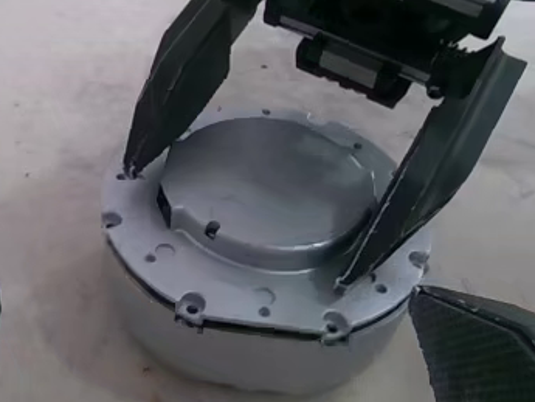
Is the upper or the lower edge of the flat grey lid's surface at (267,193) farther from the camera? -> The upper edge
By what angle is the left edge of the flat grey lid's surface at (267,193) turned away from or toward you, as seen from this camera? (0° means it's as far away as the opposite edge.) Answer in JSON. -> {"direction": "toward", "degrees": 7}
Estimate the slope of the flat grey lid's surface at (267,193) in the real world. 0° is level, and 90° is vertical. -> 5°
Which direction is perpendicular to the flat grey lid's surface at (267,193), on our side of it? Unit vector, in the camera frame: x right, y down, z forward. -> (0.08, -0.74, -0.67)
